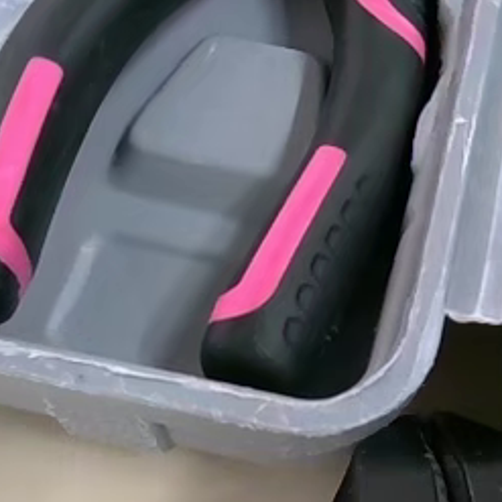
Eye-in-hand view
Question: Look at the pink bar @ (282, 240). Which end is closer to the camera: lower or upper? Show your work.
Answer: Ends: upper (338, 147); lower (227, 331)
Axis, lower to upper (right, down, forward): x=0.45, y=-0.72, z=0.52
Result: The lower end.

